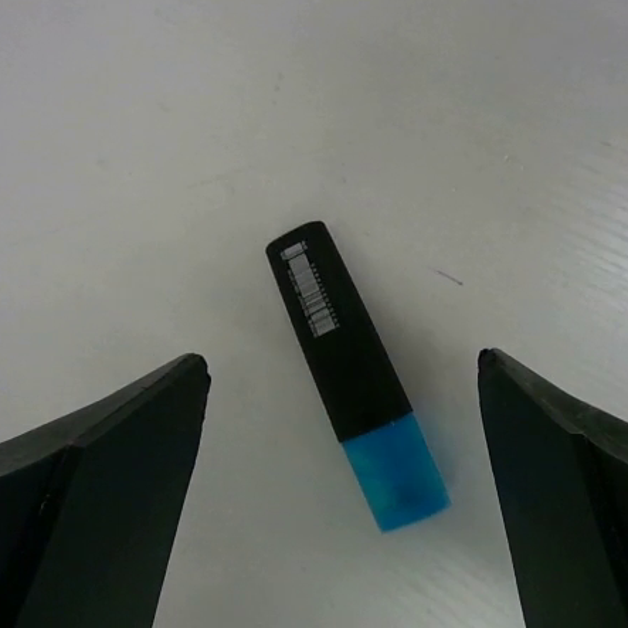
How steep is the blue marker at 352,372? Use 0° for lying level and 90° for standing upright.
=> 0°
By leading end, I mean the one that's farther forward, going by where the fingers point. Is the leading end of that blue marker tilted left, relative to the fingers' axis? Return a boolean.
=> true
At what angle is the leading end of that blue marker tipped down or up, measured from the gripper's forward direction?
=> 31° up
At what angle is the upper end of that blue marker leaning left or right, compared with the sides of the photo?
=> 24° left
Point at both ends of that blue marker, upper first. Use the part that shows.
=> 291,231 and 417,521
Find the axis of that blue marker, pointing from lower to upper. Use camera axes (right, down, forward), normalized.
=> x=-0.39, y=-0.91, z=0.14
